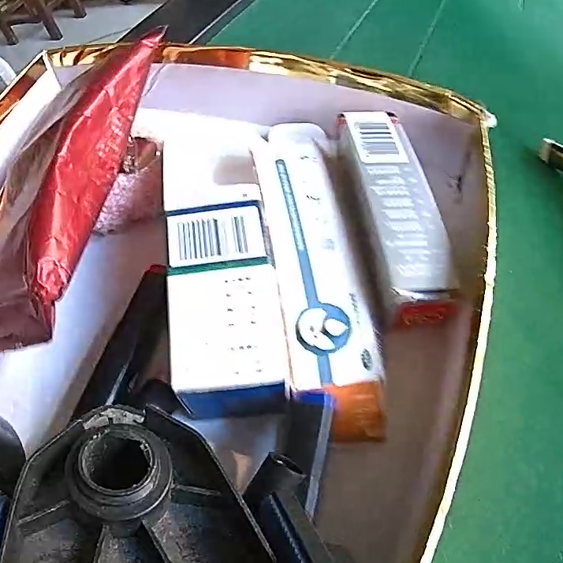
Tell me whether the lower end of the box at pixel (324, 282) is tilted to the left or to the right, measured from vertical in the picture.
right
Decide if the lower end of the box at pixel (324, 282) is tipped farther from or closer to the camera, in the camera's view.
closer
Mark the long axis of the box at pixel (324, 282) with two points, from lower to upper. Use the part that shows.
(355, 443) and (278, 125)
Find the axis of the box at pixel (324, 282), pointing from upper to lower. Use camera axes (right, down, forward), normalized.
[0.16, 0.85, -0.50]
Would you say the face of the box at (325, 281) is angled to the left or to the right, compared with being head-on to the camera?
right
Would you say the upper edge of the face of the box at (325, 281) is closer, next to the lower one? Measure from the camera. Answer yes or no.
no
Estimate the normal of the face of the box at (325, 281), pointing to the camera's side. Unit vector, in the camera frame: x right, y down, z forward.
[0.10, -0.52, -0.85]
